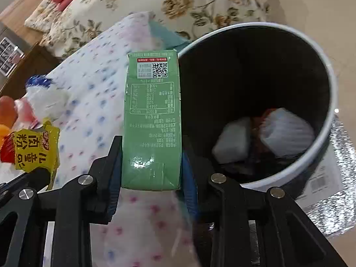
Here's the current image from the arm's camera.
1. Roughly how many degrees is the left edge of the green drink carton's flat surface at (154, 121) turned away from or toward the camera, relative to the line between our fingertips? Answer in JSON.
{"direction": "away", "degrees": 6}
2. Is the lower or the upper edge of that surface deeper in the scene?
upper
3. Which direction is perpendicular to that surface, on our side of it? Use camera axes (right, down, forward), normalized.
[0.03, -0.18, -0.98]
